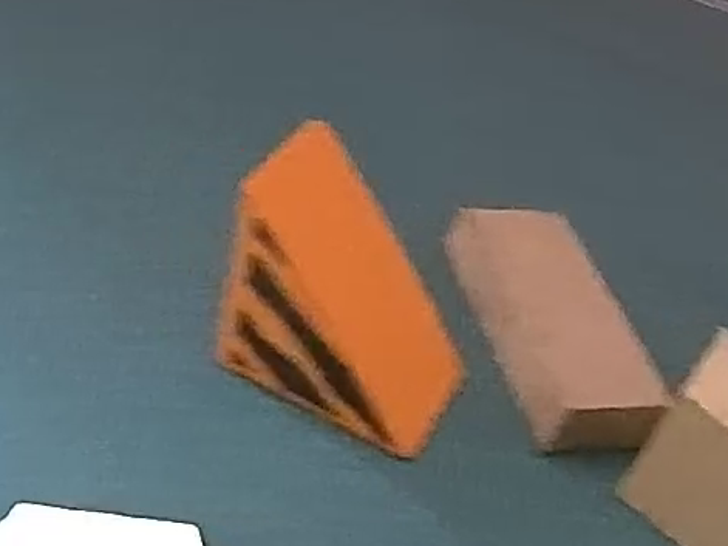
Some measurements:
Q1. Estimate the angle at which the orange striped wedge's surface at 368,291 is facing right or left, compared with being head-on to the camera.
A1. right by 54°

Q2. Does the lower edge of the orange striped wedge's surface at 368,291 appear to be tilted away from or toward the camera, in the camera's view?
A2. toward the camera

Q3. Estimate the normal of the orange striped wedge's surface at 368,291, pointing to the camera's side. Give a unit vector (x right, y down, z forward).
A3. [0.79, -0.23, -0.57]

